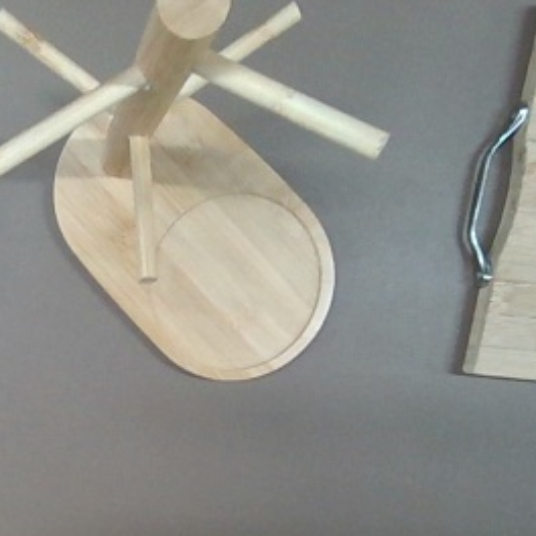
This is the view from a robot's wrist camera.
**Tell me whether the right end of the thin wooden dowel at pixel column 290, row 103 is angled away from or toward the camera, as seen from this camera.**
Toward the camera.

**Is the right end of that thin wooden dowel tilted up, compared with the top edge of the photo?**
Nope.

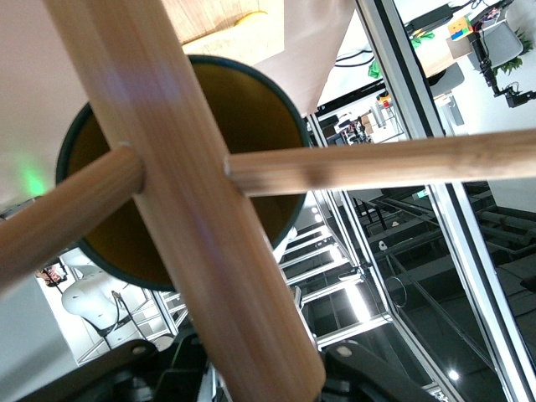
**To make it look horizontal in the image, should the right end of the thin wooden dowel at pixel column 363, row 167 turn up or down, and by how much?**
Turn it down by 5 degrees.

